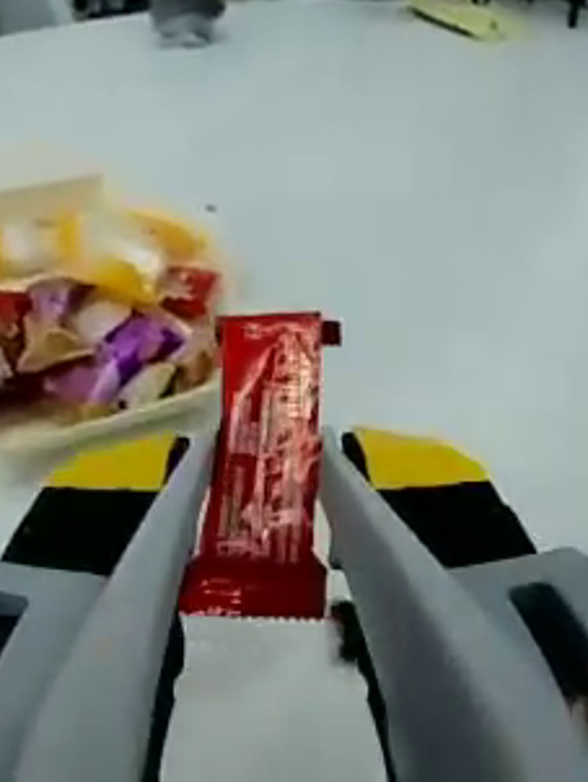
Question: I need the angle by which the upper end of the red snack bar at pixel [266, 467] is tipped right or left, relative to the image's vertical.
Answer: 5 deg right

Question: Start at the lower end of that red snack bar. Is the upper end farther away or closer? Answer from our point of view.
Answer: farther away

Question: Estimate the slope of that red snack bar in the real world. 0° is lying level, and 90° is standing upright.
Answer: 17 deg

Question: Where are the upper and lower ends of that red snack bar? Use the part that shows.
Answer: [279, 308] and [251, 624]

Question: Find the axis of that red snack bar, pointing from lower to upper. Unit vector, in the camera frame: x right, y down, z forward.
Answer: [0.05, -0.93, 0.37]

